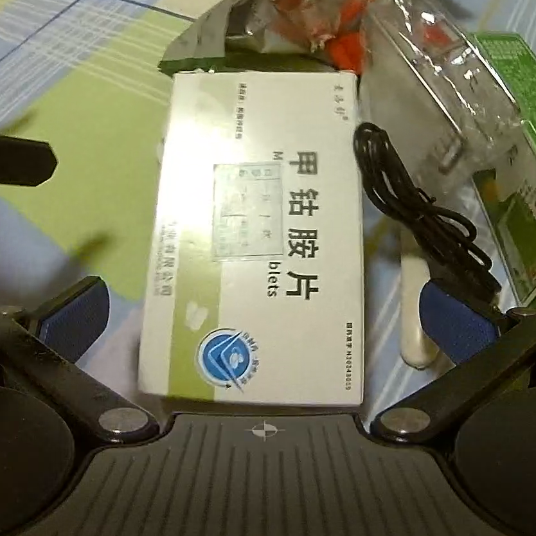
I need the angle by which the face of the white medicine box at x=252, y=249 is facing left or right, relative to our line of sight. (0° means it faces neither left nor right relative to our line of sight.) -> 6 degrees left
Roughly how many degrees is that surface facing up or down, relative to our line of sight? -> 15 degrees up
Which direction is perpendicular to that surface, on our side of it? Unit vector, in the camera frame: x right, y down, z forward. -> x=-0.08, y=-0.22, z=-0.97
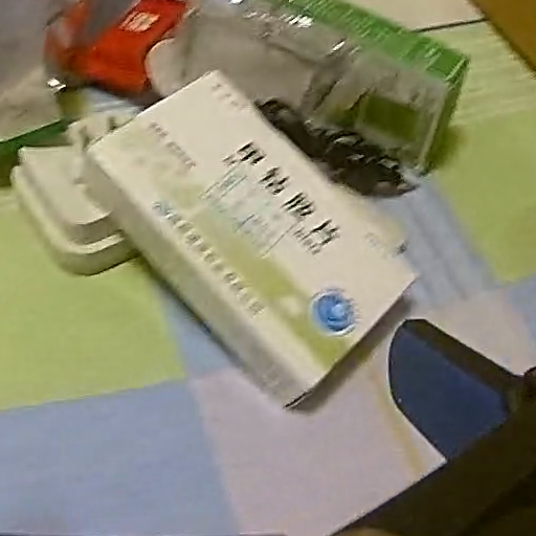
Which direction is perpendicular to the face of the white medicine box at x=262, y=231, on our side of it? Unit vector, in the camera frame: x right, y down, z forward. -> x=0.34, y=-0.40, z=-0.85
